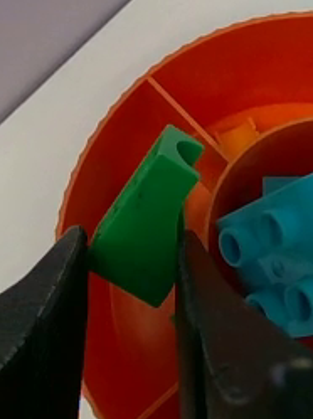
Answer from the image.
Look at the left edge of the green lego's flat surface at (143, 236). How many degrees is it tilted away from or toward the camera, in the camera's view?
1° away from the camera
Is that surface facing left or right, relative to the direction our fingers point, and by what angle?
1° right
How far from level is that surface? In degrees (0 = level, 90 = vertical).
46°
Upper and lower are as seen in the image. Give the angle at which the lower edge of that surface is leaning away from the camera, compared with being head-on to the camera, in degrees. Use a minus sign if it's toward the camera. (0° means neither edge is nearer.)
33
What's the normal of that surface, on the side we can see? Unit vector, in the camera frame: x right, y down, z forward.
x=0.01, y=0.51, z=-0.86
